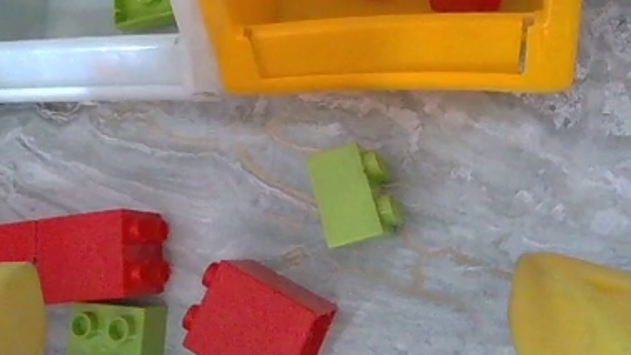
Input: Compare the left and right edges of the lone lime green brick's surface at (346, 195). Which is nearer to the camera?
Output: Right.
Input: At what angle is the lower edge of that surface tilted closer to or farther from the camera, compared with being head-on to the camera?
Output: 4° closer.
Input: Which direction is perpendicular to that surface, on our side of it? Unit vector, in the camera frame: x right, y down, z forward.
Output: [-0.27, -0.09, -0.96]
